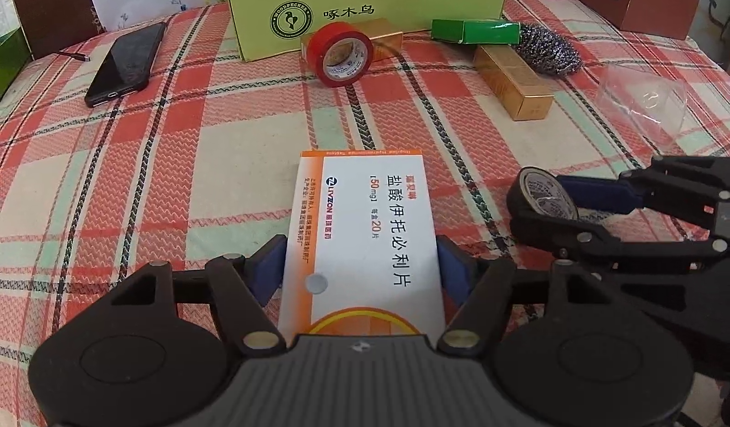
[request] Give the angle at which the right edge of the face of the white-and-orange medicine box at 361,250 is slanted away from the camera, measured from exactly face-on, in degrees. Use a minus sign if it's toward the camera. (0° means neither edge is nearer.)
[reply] 0
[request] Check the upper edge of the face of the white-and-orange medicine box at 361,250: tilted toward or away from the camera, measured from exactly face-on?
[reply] Away from the camera
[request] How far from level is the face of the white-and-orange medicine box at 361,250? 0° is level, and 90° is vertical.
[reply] 1°
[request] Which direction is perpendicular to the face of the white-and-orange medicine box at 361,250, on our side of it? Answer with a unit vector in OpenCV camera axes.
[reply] [0.01, -0.53, -0.85]
